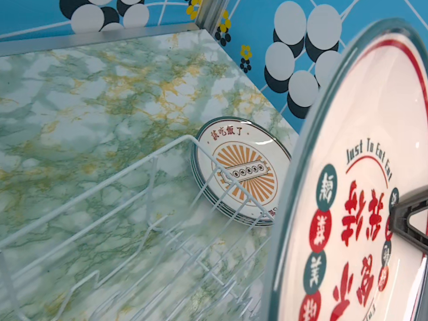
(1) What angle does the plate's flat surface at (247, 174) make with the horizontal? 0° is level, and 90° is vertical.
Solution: 1°
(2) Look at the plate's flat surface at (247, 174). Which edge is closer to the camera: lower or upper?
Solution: Lower
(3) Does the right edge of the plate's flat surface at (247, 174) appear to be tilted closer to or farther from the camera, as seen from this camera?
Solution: Farther
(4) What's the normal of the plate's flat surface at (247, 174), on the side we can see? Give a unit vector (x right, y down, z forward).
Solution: x=0.39, y=-0.57, z=-0.72
